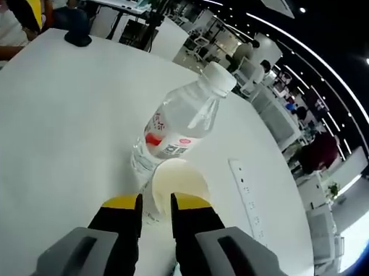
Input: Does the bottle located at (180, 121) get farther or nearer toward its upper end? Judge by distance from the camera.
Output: nearer
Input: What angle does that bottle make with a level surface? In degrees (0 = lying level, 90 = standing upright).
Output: 78 deg
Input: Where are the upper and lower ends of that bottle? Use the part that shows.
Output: (227, 71) and (132, 171)
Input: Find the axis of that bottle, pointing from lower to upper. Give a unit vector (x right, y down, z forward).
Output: (0.65, -0.62, -0.43)
